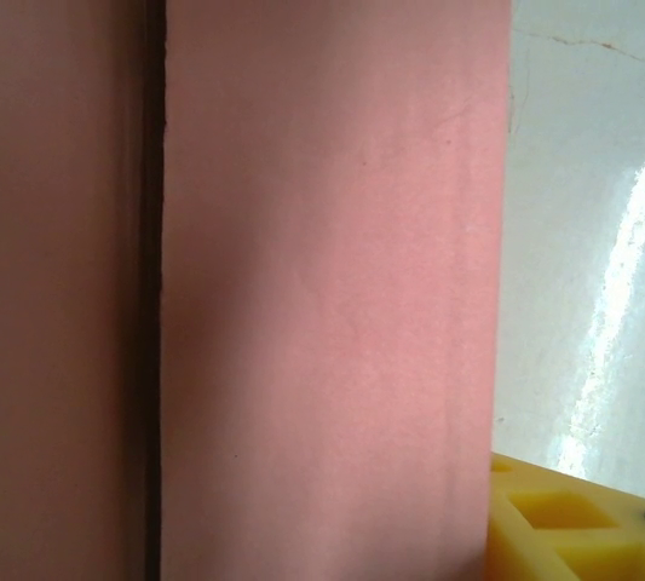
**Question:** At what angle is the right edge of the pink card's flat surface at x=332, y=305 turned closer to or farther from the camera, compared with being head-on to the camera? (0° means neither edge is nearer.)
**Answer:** Farther from the camera by 8°

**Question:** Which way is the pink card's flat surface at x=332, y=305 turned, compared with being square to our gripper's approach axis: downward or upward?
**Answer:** Upward

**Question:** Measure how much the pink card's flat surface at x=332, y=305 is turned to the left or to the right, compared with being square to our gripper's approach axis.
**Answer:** To the right by 5°

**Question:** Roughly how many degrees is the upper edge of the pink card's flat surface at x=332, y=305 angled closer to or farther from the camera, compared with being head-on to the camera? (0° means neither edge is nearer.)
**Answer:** Closer to the camera by 5°

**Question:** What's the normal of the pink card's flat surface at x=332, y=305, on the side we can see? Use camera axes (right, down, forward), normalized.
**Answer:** x=0.12, y=0.05, z=-0.99

